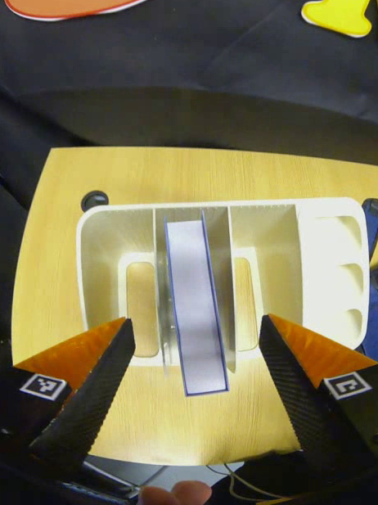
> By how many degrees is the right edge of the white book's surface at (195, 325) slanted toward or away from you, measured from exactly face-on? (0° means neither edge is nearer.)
5 degrees away from me
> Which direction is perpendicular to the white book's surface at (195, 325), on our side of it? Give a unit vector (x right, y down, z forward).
x=0.07, y=-0.21, z=-0.97
